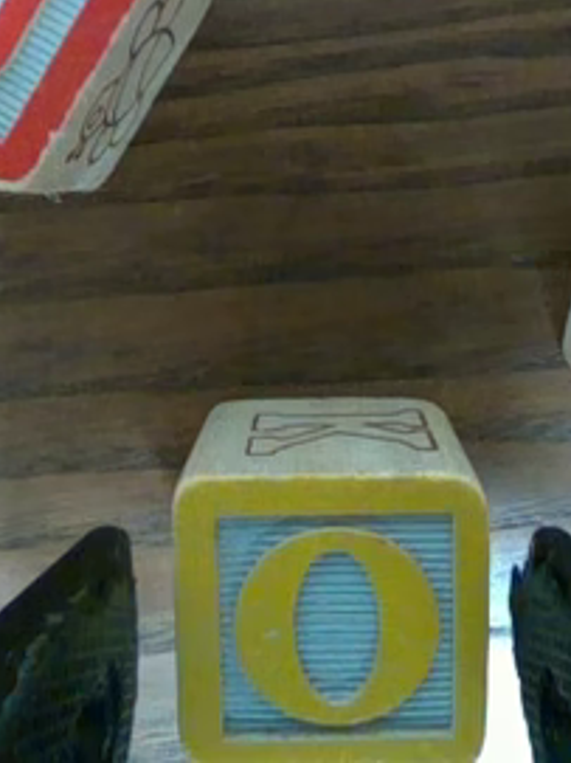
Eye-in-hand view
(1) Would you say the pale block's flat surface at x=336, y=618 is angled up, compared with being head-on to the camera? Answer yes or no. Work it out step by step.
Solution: Normal (right, down, forward): [-0.03, 0.20, -0.98]
Result: no
